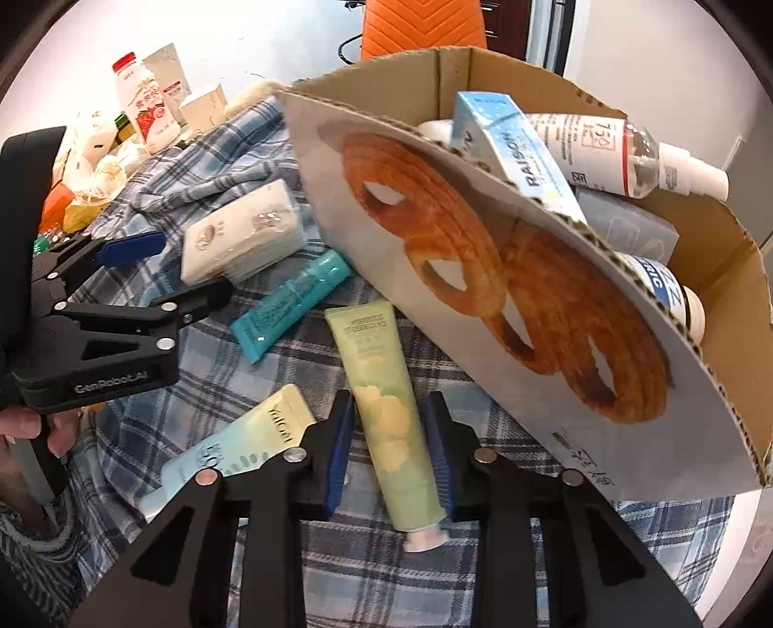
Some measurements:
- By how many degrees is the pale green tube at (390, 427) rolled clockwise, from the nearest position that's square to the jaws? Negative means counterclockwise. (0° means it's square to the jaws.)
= -19
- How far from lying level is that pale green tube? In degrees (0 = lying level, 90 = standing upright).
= 1 degree
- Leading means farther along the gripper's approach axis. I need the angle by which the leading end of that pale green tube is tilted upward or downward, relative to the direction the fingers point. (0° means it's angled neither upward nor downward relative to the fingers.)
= 50 degrees up
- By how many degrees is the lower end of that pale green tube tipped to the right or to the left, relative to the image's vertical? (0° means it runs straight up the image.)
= 15 degrees right
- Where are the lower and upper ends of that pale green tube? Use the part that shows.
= (426, 550) and (357, 302)
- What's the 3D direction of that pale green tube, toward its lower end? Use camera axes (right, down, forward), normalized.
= [0.26, 0.86, -0.44]
